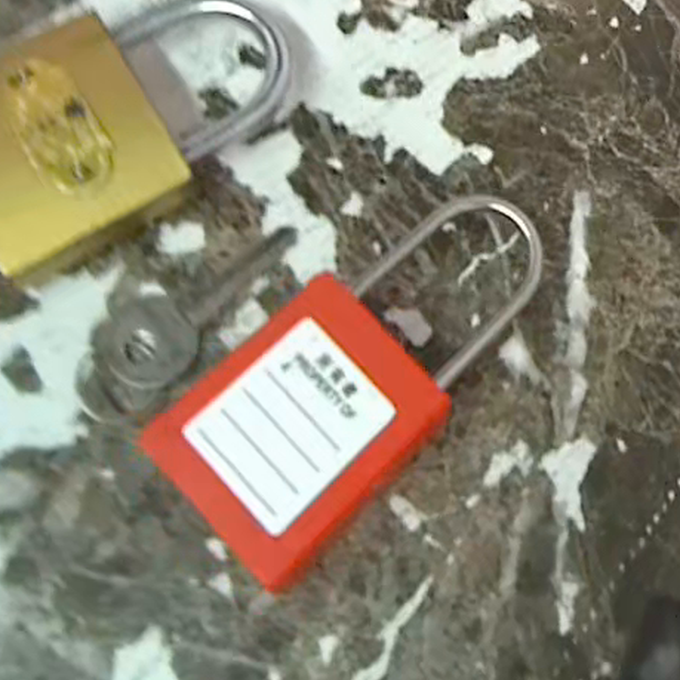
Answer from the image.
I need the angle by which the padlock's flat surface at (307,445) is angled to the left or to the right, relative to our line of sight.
5° left
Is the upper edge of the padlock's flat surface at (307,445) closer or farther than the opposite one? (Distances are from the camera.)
farther
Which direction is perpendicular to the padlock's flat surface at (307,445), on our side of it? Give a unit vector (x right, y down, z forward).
x=-0.06, y=-0.26, z=-0.96
